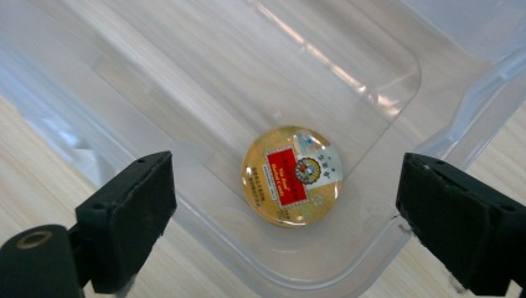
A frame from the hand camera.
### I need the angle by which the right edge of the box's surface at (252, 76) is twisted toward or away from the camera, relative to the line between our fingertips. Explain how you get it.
Normal (right, down, forward): x=-0.02, y=-0.04, z=-1.00
Line between the fingertips: x=1.00, y=0.01, z=0.01
Result: toward by 1°

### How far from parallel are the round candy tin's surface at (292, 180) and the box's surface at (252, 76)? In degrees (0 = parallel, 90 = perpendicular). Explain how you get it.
Normal (right, down, forward): x=-0.03, y=-0.05, z=-1.00
Other normal: x=-0.02, y=-0.04, z=-1.00
Result: 1°

